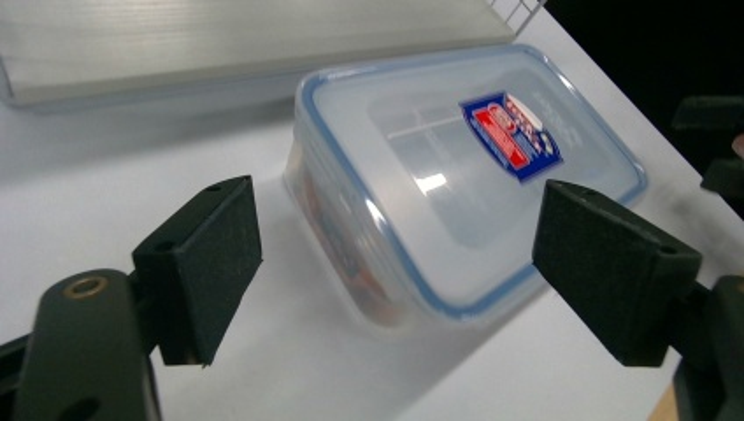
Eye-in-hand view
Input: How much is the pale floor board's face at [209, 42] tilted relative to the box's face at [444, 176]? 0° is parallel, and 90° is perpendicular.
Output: 2°
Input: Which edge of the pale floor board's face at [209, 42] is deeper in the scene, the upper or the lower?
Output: Upper
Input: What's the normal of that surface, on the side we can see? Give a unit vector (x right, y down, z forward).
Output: (0.36, -0.47, -0.81)
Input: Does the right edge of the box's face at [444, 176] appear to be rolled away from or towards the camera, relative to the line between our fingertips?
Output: Away
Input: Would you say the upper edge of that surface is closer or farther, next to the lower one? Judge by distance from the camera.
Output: Farther
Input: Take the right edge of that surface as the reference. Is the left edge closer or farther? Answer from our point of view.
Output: Closer
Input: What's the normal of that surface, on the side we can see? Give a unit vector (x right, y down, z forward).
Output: (0.33, -0.46, -0.83)
